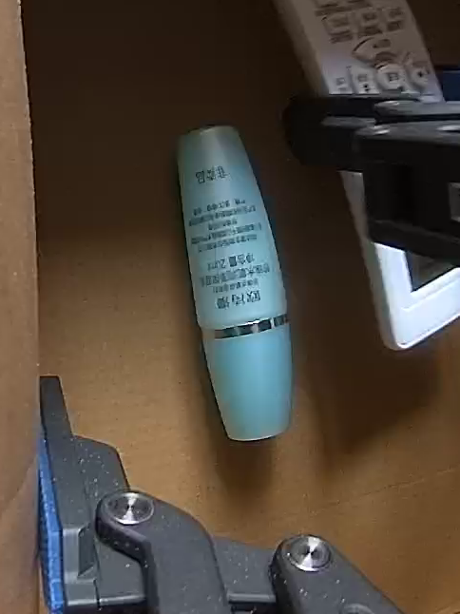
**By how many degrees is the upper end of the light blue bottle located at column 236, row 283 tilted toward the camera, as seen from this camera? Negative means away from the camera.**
1

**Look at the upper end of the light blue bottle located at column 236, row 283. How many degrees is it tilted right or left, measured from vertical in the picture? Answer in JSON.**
{"direction": "left", "degrees": 11}

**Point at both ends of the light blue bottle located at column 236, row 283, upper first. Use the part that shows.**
column 200, row 129 and column 260, row 439

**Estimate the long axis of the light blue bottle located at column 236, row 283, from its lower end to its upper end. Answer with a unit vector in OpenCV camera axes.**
(-0.19, -0.98, -0.06)

